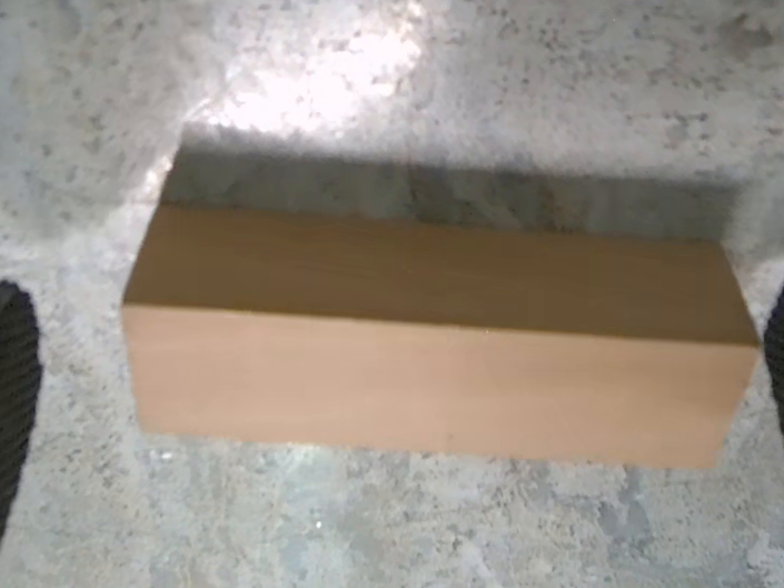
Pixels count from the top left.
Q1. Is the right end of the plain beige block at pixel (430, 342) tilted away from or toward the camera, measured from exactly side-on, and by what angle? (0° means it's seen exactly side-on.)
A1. 6 deg away from the camera.

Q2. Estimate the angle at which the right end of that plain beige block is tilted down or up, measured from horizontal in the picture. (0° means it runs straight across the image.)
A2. 4 deg down.

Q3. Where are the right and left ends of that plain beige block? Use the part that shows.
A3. (760, 367) and (121, 318)

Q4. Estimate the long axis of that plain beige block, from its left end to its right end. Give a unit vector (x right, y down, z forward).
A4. [1.00, 0.07, 0.04]

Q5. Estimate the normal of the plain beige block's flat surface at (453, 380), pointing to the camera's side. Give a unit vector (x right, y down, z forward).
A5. [-0.02, 0.73, -0.68]

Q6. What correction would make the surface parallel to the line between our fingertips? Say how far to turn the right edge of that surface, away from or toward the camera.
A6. Turn it 1 deg away from the camera.

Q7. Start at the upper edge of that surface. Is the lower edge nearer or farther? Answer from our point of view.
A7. Farther.

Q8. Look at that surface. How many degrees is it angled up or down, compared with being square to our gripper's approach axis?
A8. 2 deg up.

